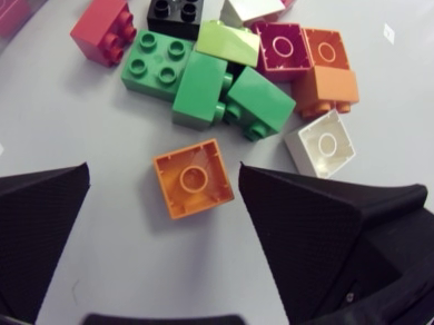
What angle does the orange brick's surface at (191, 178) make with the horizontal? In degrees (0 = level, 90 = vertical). 6 deg.
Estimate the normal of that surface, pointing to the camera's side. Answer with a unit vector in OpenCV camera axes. x=0.20, y=-0.12, z=-0.97
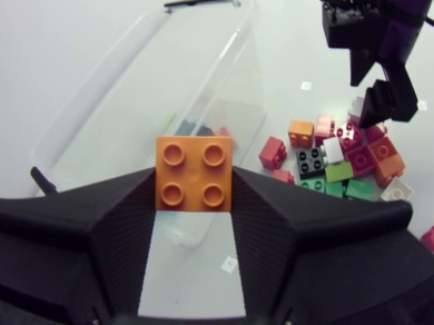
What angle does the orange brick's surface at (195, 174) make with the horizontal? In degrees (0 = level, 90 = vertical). 37 deg.
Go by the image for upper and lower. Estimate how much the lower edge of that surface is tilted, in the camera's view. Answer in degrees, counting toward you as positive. -2
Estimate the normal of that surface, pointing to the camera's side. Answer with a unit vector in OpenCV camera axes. x=0.09, y=-0.01, z=-1.00
